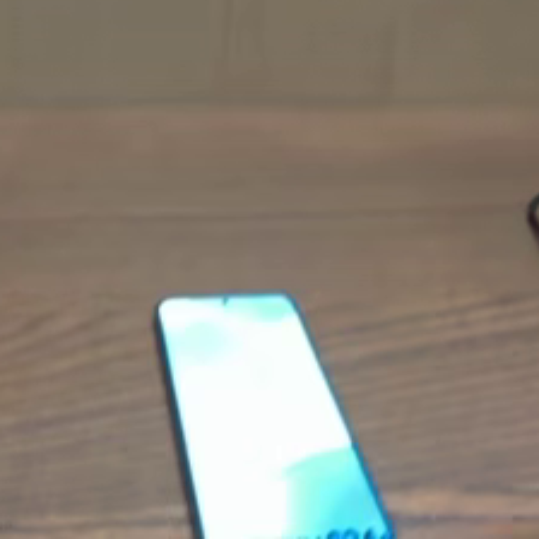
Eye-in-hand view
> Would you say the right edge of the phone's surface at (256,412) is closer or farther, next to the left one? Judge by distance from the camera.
farther
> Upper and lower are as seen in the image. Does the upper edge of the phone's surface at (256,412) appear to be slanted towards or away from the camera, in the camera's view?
away
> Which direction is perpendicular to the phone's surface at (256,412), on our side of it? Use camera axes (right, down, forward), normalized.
x=0.12, y=-0.79, z=-0.61
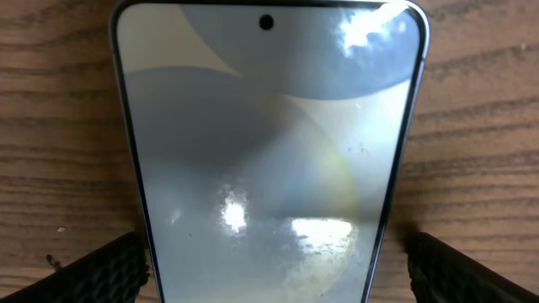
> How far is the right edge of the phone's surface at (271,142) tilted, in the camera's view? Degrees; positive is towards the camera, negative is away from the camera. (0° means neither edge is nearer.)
2
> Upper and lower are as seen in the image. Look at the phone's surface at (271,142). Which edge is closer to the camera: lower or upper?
upper
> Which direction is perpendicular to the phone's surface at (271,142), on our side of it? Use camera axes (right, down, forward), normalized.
x=-0.04, y=0.40, z=-0.92
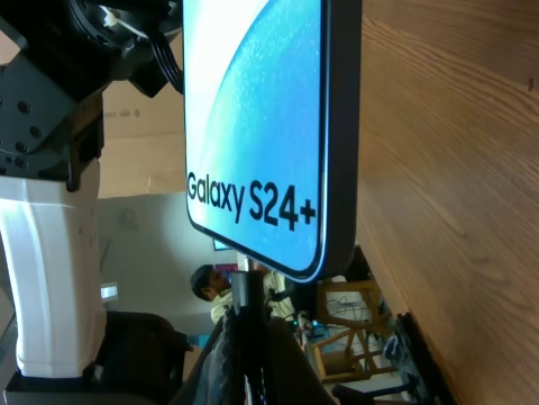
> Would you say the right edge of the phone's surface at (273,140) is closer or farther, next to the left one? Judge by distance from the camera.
closer
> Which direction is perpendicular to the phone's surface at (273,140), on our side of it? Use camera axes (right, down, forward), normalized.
x=-0.85, y=0.05, z=-0.52
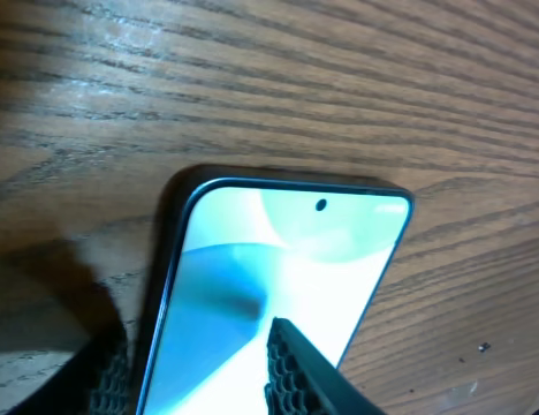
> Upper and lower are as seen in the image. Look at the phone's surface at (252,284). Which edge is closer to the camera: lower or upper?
upper
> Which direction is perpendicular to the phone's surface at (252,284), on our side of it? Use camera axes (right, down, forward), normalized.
x=0.53, y=0.42, z=-0.74
